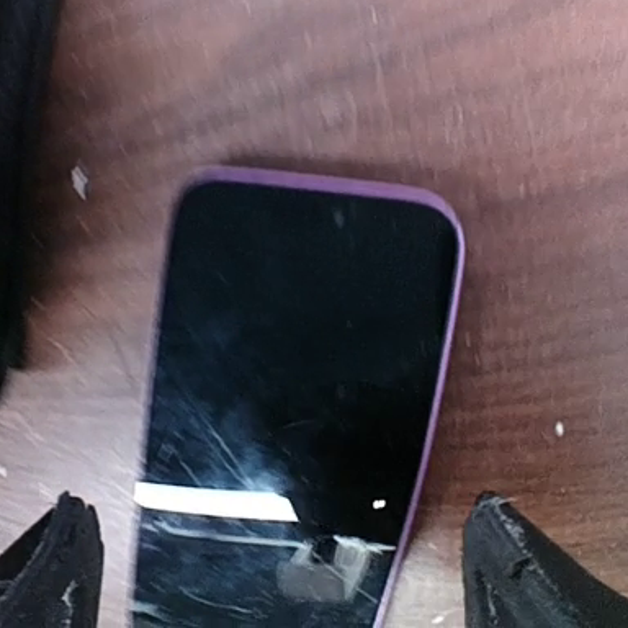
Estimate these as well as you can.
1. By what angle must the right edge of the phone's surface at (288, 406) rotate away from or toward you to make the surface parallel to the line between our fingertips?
turn it away from me by 19°
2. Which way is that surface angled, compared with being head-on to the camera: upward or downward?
downward
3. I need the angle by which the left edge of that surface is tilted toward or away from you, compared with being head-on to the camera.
away from me by 18°
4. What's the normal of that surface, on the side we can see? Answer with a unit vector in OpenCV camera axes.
x=-0.26, y=0.08, z=-0.96
